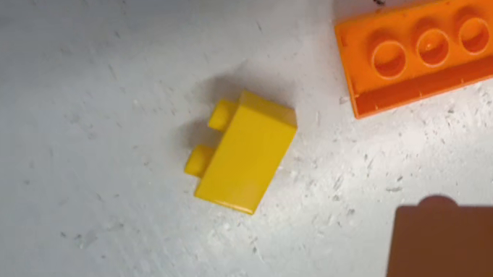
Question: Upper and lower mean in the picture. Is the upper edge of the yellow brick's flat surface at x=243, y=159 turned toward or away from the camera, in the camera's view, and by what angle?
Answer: 24 deg toward

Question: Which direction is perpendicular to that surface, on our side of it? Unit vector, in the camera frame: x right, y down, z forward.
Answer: x=0.02, y=0.37, z=-0.93

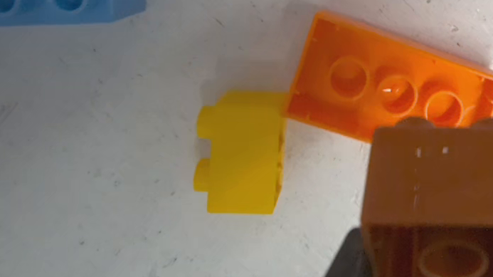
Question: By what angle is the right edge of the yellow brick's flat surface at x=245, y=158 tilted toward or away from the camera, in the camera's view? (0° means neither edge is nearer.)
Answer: 12 deg toward

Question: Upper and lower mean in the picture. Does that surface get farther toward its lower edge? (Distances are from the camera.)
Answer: Yep

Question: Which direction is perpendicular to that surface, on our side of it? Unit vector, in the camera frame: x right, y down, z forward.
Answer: x=-0.20, y=0.34, z=-0.92

